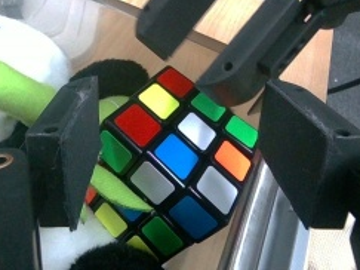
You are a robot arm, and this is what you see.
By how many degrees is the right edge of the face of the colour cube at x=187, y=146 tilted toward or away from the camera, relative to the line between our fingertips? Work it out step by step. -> Normal (right, down, forward): [0.18, -0.45, -0.88]
Line between the fingertips: [1.00, -0.01, 0.09]
Result: 6 deg away.
